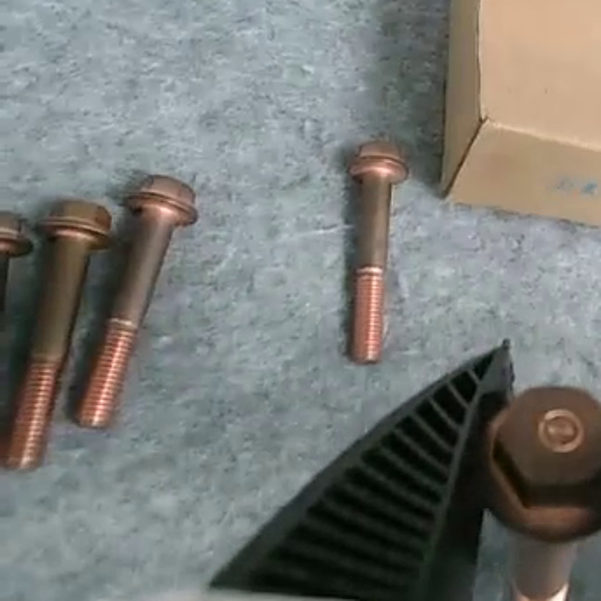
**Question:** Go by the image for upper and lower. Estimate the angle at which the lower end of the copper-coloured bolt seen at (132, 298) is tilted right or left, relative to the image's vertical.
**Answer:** 18 deg left

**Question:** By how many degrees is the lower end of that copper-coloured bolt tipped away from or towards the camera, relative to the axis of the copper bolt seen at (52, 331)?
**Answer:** 1 deg towards

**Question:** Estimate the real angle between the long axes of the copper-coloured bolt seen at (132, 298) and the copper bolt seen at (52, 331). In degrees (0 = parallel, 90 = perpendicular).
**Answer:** 6 deg

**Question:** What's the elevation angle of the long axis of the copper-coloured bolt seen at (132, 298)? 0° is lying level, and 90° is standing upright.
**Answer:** 5 deg

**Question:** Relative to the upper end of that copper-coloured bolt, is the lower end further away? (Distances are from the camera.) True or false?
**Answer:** false

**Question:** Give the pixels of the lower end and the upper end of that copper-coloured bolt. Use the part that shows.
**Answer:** (90, 427) and (171, 177)

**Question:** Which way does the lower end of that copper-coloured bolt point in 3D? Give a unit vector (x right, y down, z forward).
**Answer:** (-0.20, 0.94, -0.28)

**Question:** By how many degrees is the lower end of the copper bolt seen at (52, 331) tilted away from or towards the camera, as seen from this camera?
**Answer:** 11 deg towards

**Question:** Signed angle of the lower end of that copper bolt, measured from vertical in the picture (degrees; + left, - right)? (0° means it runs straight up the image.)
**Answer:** 13

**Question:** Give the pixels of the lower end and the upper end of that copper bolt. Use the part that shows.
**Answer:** (22, 469) and (82, 201)

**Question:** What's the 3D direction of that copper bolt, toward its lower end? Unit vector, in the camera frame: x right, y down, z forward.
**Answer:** (-0.11, 0.96, -0.25)

